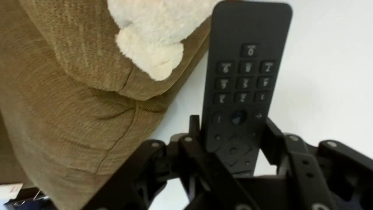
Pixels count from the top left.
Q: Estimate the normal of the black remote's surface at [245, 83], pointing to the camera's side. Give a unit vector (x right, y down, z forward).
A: x=0.15, y=0.40, z=-0.90
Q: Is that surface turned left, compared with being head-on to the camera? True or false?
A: false
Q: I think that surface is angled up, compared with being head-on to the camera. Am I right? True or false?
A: false
